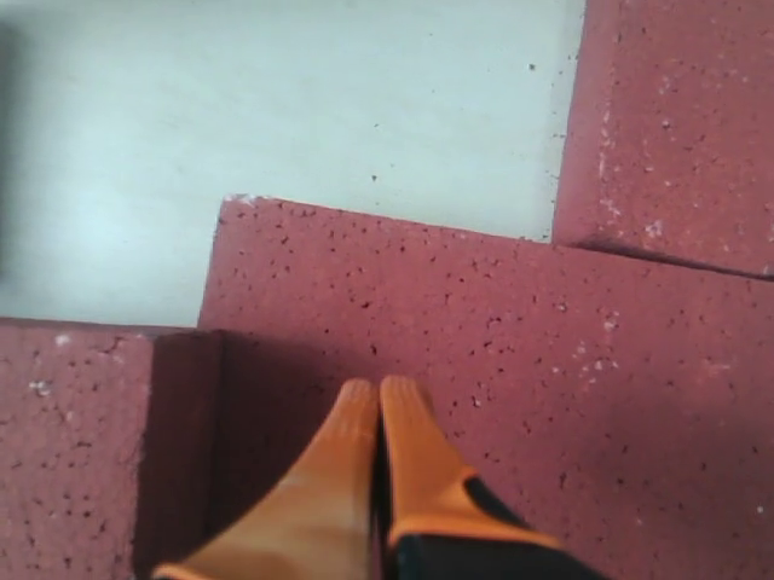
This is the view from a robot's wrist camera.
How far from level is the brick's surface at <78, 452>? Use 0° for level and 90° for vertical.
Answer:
0 degrees
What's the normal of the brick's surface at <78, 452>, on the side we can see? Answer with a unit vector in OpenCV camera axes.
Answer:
x=-0.06, y=-0.02, z=-1.00
